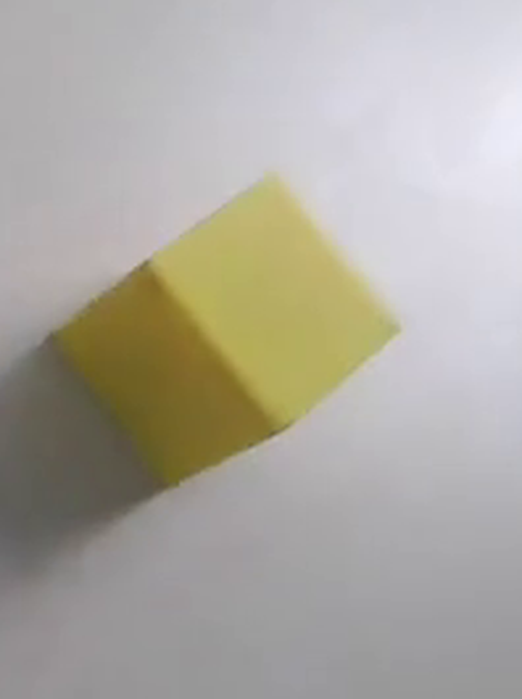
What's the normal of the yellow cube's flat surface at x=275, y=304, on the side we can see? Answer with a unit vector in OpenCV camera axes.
x=0.52, y=-0.39, z=-0.76
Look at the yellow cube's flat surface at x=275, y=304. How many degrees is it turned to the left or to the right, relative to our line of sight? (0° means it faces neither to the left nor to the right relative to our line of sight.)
35 deg to the right.
